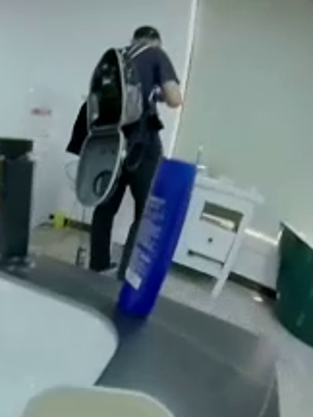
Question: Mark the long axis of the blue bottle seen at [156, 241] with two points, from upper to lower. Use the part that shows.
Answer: [180, 160] and [130, 315]

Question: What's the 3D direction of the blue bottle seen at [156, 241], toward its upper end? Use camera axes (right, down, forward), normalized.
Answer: (0.27, -0.95, -0.16)

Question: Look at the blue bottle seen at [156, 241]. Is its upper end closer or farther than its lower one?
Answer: closer

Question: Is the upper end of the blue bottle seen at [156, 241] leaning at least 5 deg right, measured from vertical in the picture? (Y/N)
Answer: Y

